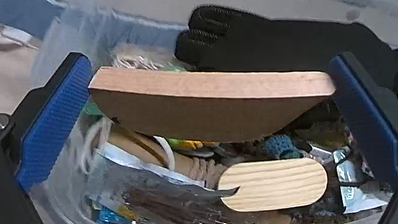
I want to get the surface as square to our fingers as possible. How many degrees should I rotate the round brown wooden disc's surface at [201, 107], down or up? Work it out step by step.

Normal (right, down, forward): [-0.06, 0.94, -0.33]
Fingers: [0.01, -0.66, 0.75]
Result: turn it 29° up

